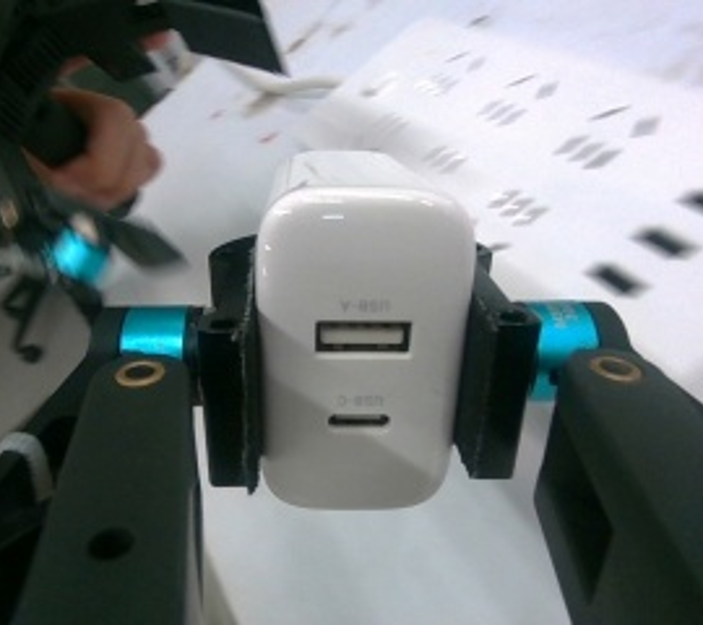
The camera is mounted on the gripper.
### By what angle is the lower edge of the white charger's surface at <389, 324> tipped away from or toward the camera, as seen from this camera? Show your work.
Normal (right, down, forward): x=0.08, y=0.36, z=-0.93
Result: 22 degrees away

